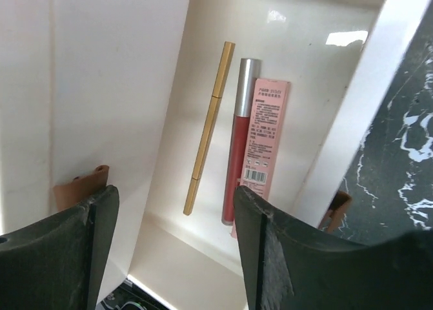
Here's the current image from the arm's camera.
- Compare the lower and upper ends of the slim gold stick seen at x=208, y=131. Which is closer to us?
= upper
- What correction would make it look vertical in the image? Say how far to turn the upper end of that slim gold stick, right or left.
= turn it left by 14°
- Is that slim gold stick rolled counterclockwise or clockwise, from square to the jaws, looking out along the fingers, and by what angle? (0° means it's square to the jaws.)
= clockwise by 13°
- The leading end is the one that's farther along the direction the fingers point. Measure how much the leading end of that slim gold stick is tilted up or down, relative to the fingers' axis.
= up by 66°
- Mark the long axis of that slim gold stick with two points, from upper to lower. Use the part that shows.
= x=230, y=42 and x=186, y=215
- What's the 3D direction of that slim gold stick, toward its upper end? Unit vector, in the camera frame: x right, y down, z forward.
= x=0.25, y=-0.88, z=-0.40
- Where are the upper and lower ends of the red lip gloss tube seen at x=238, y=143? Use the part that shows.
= x=251, y=58 and x=225, y=224
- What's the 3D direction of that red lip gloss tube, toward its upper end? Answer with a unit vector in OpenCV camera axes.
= x=0.12, y=-0.92, z=-0.38
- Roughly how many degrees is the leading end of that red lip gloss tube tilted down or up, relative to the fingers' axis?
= up by 63°
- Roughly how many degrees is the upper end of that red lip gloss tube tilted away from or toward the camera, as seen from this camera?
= toward by 21°
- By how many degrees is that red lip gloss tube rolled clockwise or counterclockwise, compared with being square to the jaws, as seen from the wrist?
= clockwise by 5°
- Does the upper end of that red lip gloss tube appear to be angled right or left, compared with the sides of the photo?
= right
